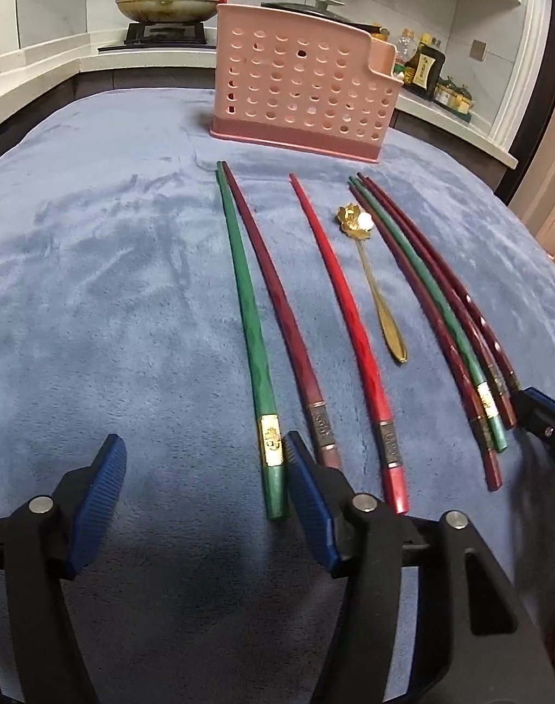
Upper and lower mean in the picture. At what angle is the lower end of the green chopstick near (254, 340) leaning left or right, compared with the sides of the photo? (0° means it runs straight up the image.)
10 deg right
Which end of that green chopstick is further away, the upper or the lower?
upper
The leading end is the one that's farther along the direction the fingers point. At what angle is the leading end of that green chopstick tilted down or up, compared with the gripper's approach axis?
43 deg up
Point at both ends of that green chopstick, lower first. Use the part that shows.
(278, 520) and (218, 161)
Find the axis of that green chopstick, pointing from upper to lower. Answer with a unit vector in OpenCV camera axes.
x=0.17, y=0.85, z=-0.50
